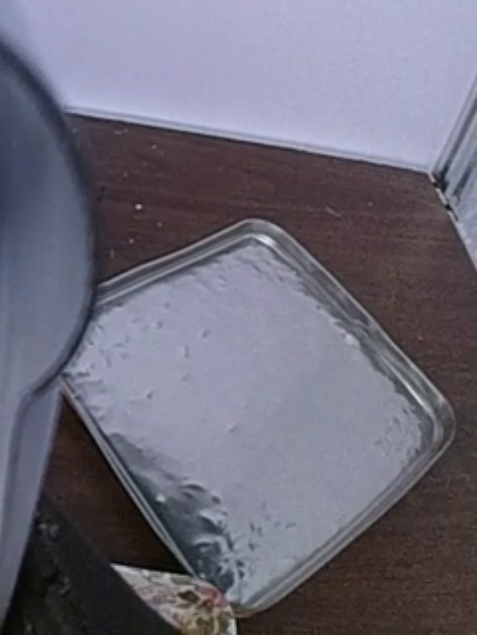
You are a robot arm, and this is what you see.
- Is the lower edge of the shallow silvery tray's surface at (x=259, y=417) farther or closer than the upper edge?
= Closer
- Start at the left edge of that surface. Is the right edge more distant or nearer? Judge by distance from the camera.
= More distant
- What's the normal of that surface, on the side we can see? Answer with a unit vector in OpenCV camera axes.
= [0.36, -0.64, -0.68]
